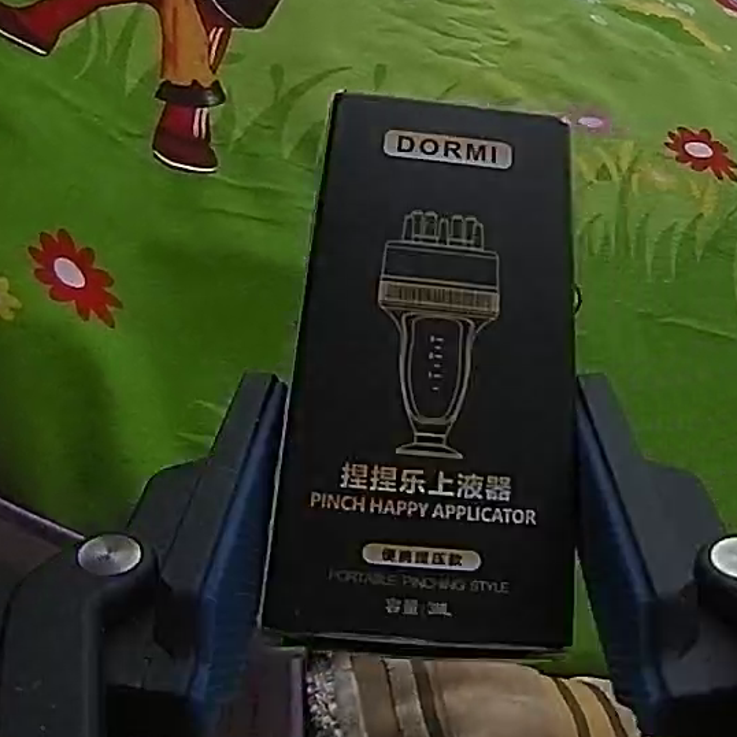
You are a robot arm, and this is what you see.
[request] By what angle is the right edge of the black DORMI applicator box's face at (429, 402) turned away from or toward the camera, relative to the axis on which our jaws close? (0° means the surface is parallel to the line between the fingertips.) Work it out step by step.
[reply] Normal (right, down, forward): x=0.05, y=-0.31, z=-0.95
Line between the fingertips: x=1.00, y=0.01, z=-0.04
Result: Away by 5 deg
